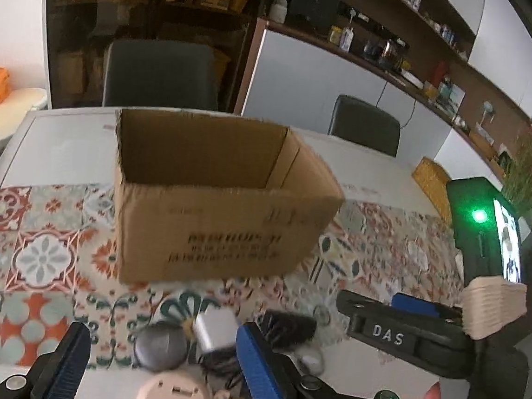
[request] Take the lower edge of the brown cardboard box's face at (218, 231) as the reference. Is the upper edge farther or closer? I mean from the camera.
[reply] closer
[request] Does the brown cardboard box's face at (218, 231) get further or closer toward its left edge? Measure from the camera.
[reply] closer
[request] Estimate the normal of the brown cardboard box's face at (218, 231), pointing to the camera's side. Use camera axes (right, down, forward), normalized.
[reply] x=0.33, y=0.69, z=-0.64
